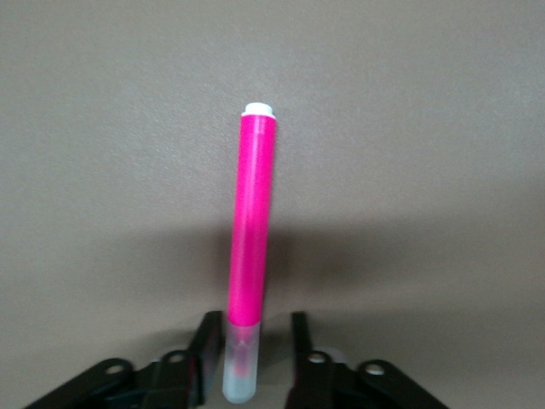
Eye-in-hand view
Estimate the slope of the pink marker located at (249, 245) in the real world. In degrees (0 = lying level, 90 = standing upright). 1°
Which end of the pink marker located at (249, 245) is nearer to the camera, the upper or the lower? The upper end
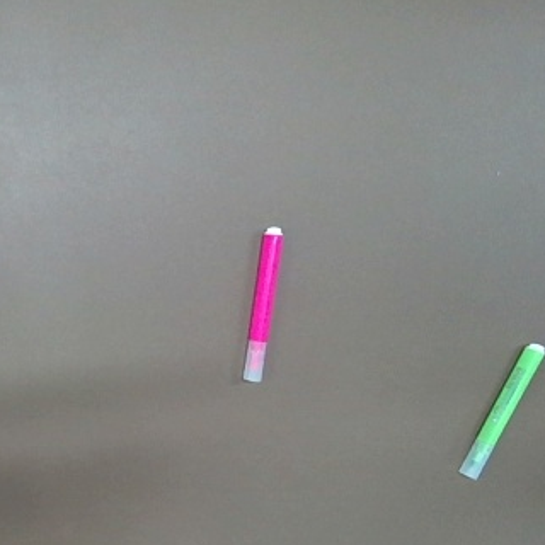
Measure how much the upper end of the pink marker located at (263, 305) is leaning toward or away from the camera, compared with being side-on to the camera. 6° toward the camera
